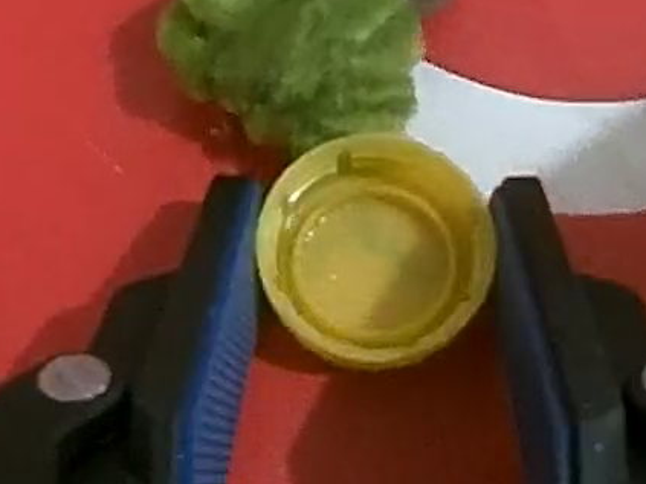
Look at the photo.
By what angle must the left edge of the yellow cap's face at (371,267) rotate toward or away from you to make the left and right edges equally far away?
Turn it away from me by 4°
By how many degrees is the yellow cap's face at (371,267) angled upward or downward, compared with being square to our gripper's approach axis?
Up by 41°
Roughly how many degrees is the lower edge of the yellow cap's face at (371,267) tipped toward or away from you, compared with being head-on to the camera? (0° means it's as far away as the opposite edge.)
Toward by 7°
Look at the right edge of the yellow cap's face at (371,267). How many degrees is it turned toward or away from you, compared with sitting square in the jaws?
Away by 3°
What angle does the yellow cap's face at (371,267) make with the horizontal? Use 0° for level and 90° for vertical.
8°
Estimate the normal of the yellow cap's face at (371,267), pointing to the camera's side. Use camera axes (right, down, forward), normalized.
x=0.02, y=-0.15, z=-0.99
